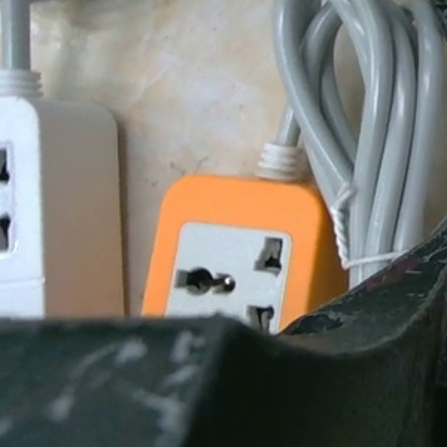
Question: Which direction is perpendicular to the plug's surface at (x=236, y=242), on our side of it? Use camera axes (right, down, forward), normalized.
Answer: x=-0.49, y=0.03, z=-0.87

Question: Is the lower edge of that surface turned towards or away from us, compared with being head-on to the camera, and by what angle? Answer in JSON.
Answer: {"direction": "away", "degrees": 4}

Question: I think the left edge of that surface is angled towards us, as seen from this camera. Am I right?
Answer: No.

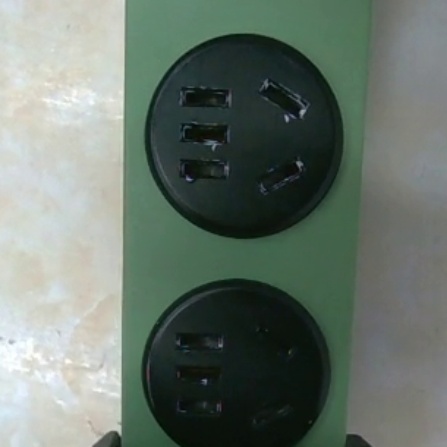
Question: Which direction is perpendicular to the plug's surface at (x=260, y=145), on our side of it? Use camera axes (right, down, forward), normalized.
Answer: x=0.01, y=-0.08, z=-1.00

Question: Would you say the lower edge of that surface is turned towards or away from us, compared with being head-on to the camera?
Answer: Towards.

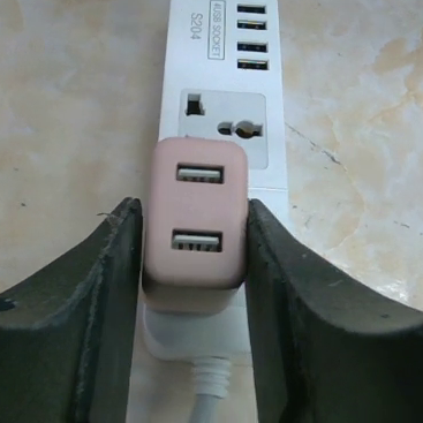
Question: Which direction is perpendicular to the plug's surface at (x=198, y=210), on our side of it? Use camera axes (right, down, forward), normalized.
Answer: x=0.10, y=-0.29, z=-0.95

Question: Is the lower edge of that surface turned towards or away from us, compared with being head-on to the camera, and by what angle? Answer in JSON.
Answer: {"direction": "towards", "degrees": 17}

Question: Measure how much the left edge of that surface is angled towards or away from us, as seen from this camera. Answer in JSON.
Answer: {"direction": "towards", "degrees": 5}

